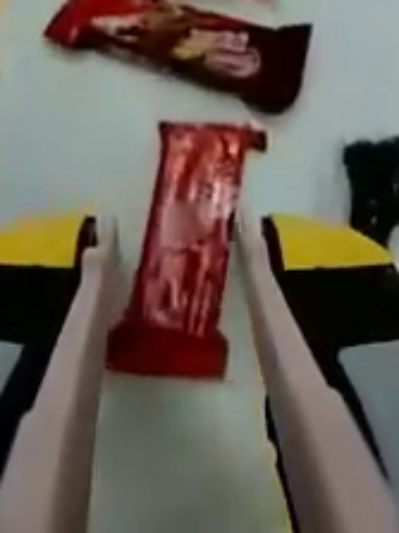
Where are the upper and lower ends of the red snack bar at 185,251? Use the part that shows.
210,120 and 159,380
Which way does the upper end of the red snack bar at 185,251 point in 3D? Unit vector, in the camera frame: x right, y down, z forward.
(0.17, -0.98, 0.04)
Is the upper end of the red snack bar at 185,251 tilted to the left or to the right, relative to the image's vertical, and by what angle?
To the right by 11 deg
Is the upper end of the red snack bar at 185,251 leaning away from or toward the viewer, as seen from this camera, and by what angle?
Away from the viewer by 4 deg
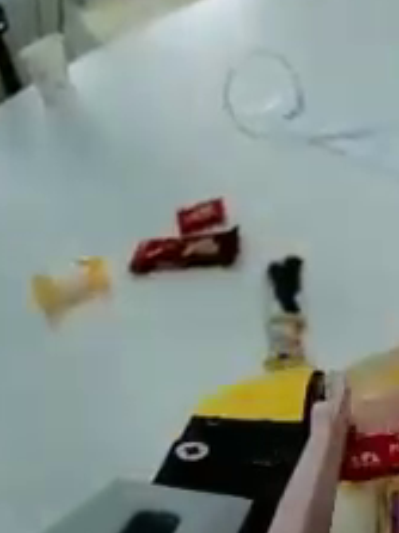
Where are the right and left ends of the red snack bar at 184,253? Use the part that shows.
240,247 and 128,257
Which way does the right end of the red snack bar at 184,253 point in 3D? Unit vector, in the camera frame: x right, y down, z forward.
(0.93, -0.10, -0.35)
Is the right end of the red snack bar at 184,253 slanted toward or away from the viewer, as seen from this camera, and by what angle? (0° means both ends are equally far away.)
Toward the viewer by 22 deg
